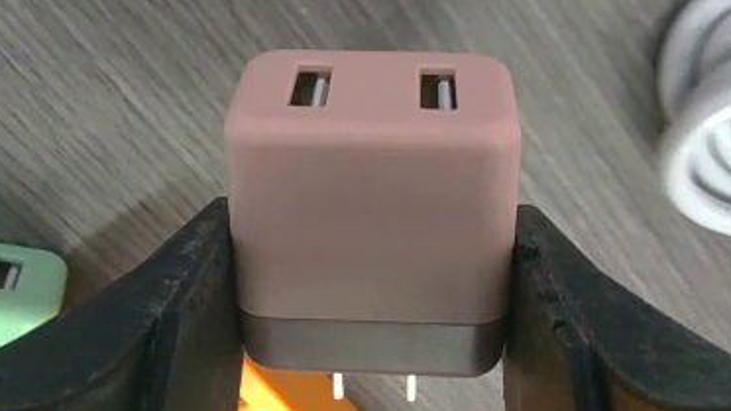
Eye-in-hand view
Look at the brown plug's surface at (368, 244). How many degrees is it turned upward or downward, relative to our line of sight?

Down by 31 deg.

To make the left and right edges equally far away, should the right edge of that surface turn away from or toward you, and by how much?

Turn it away from me by 4 deg.

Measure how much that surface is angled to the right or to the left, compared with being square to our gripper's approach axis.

Left by 3 deg.

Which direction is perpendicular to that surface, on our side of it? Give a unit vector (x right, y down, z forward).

(-0.07, 0.47, -0.88)

